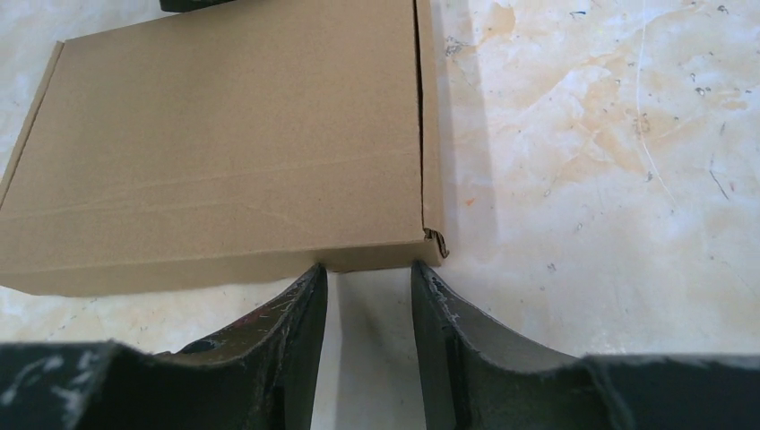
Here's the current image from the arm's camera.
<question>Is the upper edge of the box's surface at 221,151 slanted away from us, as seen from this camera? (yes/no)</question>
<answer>yes</answer>
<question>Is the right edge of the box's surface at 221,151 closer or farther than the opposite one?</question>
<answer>closer</answer>
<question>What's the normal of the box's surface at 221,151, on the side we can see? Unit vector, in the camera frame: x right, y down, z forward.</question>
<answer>[-0.21, -0.37, -0.91]</answer>
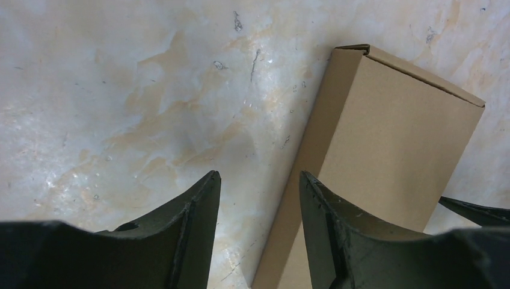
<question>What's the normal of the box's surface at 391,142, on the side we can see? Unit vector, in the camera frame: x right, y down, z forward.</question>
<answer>[0.33, 0.34, -0.88]</answer>
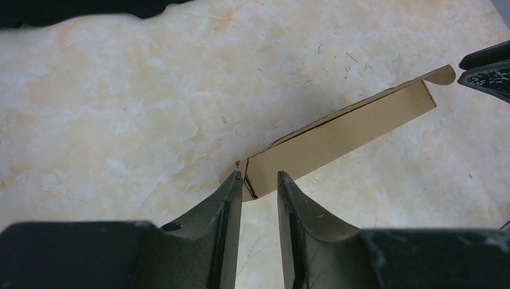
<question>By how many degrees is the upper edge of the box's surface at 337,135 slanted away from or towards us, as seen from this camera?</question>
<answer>away by 7°</answer>
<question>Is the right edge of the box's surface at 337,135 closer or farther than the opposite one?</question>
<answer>farther</answer>
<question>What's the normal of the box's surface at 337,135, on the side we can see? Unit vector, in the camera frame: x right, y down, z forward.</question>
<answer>[0.29, -0.07, -0.96]</answer>
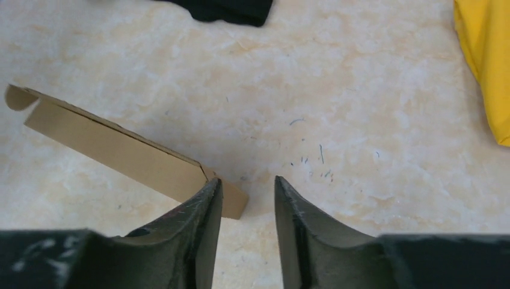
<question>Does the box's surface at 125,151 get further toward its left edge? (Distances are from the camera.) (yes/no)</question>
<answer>yes</answer>
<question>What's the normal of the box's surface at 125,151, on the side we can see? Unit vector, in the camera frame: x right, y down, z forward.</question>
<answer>[-0.24, -0.14, -0.96]</answer>
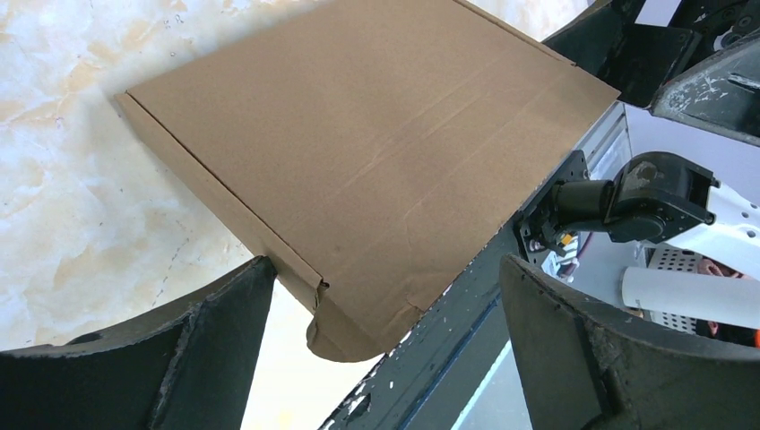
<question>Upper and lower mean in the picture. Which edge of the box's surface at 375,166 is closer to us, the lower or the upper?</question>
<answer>lower</answer>
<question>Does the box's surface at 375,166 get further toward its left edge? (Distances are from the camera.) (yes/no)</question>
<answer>no</answer>
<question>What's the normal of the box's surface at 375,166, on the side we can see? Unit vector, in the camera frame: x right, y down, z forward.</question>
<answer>[0.12, -0.52, -0.85]</answer>
